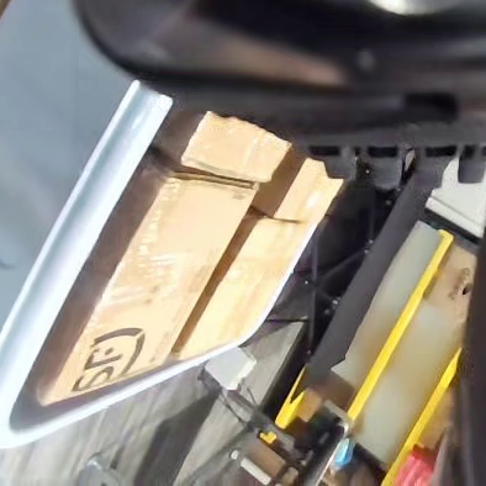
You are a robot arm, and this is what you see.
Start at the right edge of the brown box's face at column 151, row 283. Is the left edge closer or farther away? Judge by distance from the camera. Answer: closer
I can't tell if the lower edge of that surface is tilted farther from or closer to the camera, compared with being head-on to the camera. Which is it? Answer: farther from the camera
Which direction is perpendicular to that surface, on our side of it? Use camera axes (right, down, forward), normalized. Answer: x=0.67, y=0.51, z=-0.53
